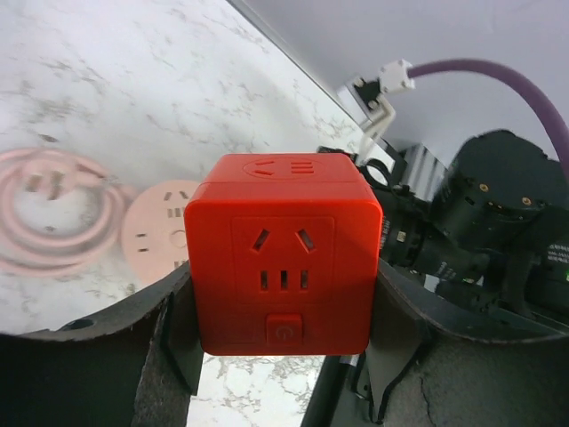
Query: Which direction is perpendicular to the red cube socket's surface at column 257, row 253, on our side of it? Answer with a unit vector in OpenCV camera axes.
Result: [-0.02, 0.34, -0.94]
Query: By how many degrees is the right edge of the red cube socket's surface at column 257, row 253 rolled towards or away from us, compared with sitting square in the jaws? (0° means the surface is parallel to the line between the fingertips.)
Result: 0°
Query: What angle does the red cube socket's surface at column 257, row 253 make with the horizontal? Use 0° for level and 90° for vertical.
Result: 46°
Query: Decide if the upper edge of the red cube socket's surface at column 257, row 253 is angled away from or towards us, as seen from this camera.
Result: Towards us
